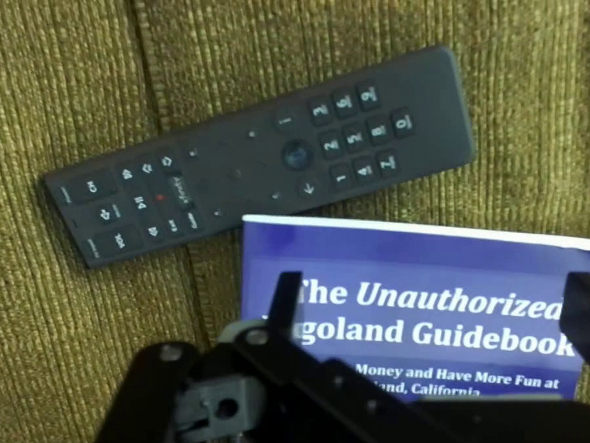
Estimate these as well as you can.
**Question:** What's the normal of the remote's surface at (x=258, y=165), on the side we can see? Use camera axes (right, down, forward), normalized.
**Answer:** x=-0.16, y=0.30, z=-0.94

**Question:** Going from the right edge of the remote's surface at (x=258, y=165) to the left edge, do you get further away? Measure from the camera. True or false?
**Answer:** True.

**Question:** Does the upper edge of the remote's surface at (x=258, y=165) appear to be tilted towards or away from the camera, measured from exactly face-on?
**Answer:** Towards the camera.

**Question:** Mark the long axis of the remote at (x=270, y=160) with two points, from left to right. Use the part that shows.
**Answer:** (x=60, y=224) and (x=465, y=100)

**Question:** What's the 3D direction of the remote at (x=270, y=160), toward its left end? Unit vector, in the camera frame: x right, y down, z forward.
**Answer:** x=-0.93, y=0.27, z=0.24

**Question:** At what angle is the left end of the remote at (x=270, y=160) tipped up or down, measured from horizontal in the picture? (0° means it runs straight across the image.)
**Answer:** Down by 17°.

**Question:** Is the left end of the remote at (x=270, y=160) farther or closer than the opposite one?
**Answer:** Farther.

